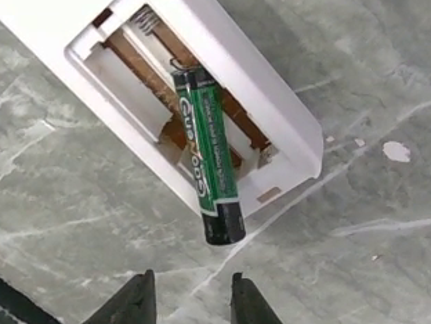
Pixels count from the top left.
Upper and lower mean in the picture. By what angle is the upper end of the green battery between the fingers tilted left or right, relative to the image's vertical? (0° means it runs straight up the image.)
10° left
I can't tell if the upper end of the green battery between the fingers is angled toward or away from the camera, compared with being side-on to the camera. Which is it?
Toward
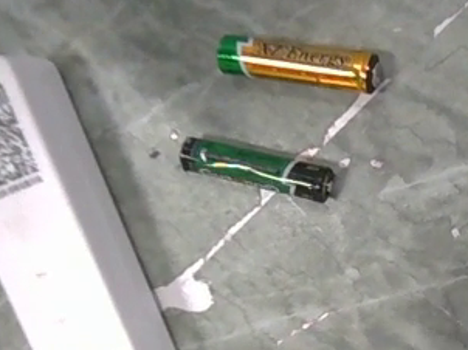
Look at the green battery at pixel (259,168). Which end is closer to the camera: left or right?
Right
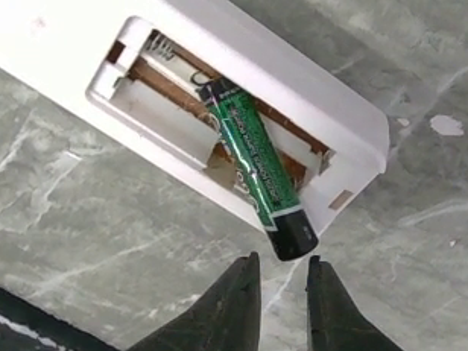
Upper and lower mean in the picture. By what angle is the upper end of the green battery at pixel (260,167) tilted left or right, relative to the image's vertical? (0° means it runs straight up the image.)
24° left
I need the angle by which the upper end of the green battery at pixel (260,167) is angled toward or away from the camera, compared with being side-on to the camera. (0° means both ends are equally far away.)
8° toward
